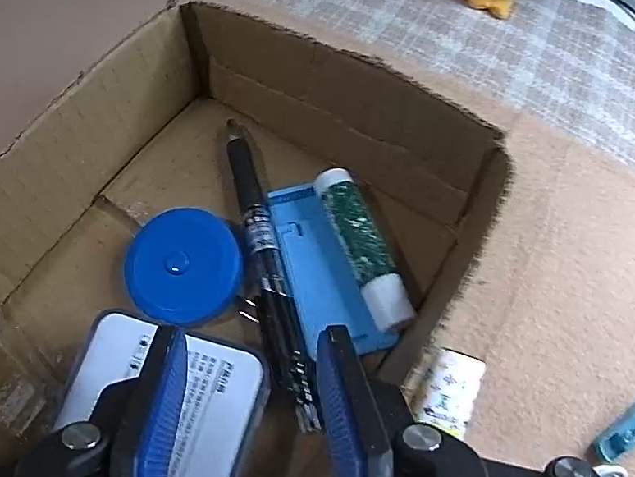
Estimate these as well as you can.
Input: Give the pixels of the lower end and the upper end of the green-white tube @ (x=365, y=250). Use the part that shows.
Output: (x=401, y=331) and (x=328, y=170)
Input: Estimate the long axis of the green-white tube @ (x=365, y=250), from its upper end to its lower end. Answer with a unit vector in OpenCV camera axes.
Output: (0.36, 0.84, -0.40)
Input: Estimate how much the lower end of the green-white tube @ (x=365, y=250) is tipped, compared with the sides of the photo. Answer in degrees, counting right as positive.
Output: 24
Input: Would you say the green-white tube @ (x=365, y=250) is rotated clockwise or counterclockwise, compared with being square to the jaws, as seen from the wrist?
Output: Counterclockwise.
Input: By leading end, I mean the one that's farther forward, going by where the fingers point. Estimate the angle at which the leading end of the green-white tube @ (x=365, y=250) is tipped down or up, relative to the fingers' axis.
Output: Up by 44°.
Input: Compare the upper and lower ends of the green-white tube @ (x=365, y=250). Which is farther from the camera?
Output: Upper.
